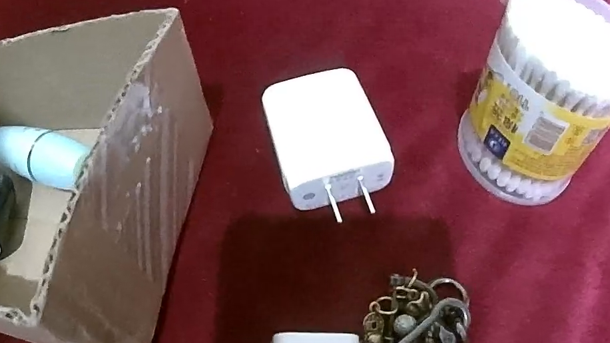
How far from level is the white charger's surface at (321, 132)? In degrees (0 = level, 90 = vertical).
5°

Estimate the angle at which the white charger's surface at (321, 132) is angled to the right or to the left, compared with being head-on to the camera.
3° left

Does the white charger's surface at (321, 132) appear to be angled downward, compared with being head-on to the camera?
No

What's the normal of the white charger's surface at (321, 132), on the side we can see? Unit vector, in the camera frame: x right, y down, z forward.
[-0.09, -0.49, -0.87]

